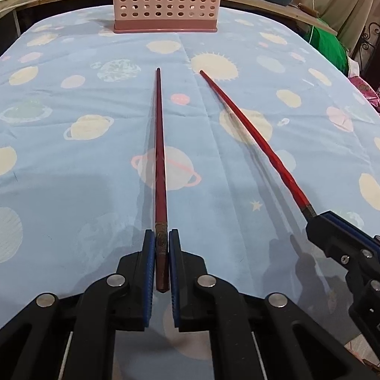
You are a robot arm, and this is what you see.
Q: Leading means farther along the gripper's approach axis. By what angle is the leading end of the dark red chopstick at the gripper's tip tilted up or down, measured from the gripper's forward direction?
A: 35 deg up
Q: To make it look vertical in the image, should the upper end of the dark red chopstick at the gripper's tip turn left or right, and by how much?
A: turn it 1 deg right
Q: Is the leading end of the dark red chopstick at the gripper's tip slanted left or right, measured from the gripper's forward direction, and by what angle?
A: 1 deg left
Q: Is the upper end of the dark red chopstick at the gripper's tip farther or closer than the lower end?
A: farther
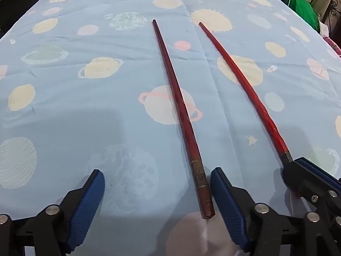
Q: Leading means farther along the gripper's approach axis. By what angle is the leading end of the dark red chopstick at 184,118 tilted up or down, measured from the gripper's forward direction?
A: 41 deg up
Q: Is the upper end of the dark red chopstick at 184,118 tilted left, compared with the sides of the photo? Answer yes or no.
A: yes
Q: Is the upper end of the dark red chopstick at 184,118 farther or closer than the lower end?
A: farther
